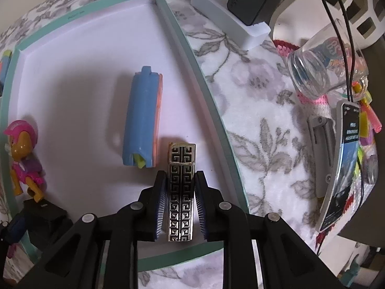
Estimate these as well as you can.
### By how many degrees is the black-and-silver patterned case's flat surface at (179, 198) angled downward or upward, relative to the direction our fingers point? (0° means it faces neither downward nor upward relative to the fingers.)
26 degrees up.

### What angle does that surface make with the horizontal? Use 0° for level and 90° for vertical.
3 degrees.

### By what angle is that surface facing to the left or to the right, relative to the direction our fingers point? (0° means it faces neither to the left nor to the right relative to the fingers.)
2 degrees right.

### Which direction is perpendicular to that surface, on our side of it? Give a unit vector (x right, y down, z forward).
(0.12, -0.12, -0.99)

